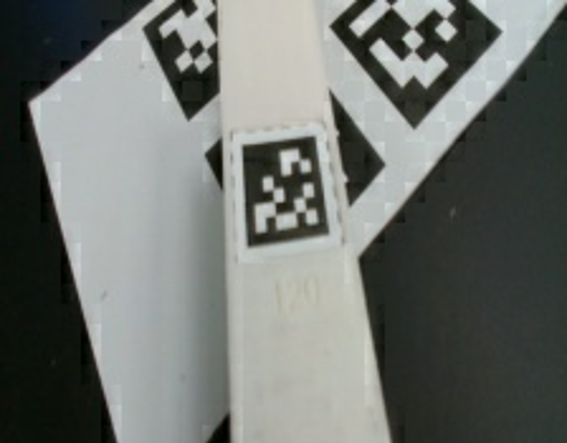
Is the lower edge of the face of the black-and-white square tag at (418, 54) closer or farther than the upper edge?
closer
